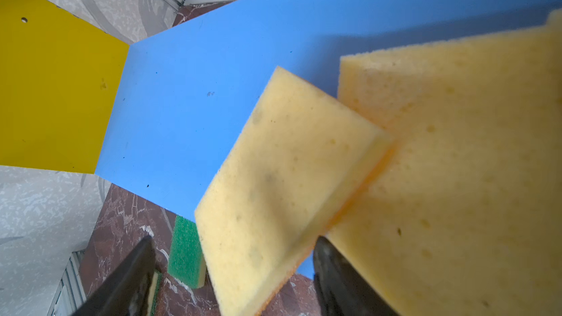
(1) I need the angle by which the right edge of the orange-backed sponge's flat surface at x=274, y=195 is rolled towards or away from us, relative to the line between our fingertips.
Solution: 52 degrees towards
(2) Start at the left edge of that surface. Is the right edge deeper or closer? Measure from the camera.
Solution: closer
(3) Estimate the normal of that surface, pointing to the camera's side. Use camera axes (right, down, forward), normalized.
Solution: [-0.64, -0.15, -0.75]
